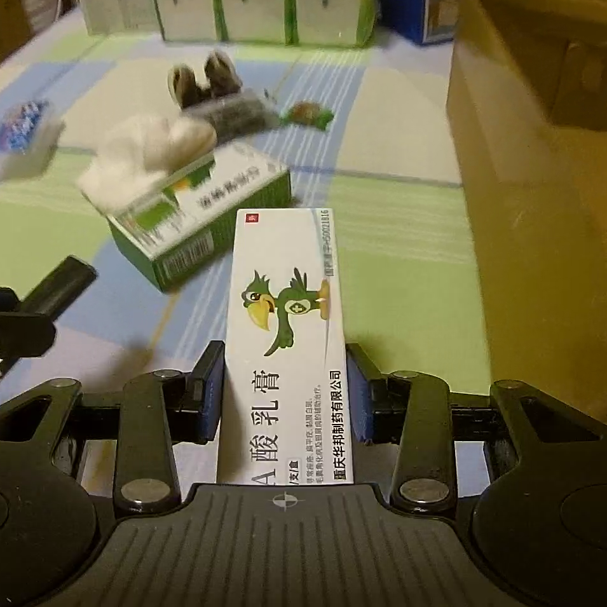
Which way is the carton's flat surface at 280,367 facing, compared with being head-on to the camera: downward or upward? up
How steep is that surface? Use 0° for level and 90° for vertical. 3 degrees
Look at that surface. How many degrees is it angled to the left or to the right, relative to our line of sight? 3 degrees left
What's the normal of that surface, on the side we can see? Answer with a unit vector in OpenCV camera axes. x=0.00, y=-0.54, z=-0.84
